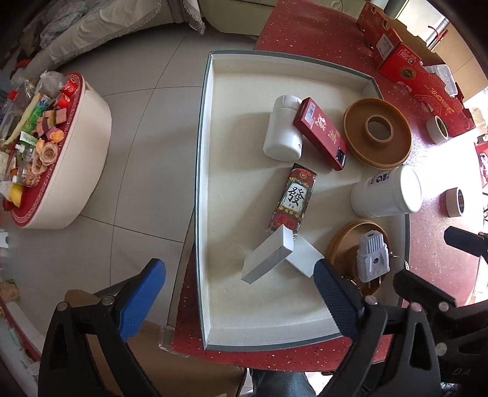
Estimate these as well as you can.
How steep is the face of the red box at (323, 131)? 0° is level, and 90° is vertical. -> 30 degrees
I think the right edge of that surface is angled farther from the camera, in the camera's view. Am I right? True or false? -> true
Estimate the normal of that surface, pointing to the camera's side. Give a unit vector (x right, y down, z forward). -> [0.49, 0.02, -0.87]
